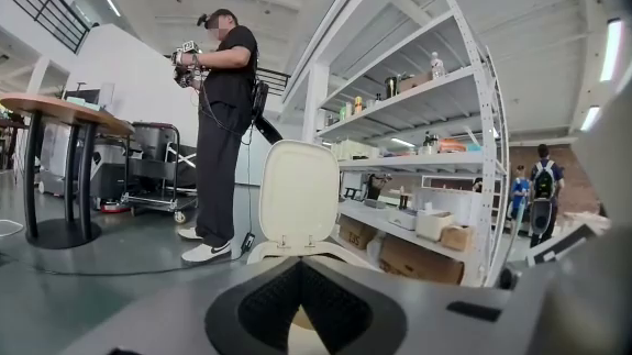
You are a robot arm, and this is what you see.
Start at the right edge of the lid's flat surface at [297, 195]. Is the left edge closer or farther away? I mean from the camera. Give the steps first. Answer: Normal (right, down, forward): [0.41, -0.06, -0.91]
Result: closer
